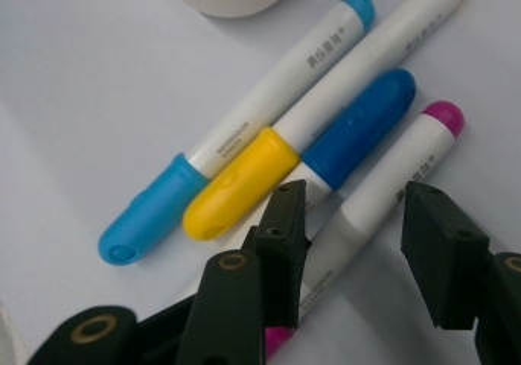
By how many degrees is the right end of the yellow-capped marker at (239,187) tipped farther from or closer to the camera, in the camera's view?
10 deg closer
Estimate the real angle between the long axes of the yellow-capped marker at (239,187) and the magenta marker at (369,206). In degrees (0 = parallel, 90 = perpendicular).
5 deg
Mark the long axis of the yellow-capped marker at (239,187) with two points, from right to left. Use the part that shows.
(285,142) and (189,236)
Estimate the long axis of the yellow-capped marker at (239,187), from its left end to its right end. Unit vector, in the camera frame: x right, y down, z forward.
(0.70, -0.70, -0.12)
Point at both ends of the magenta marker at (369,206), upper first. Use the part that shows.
(454,105) and (286,303)
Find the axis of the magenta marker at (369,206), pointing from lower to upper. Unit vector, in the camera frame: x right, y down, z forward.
(0.64, -0.76, -0.09)
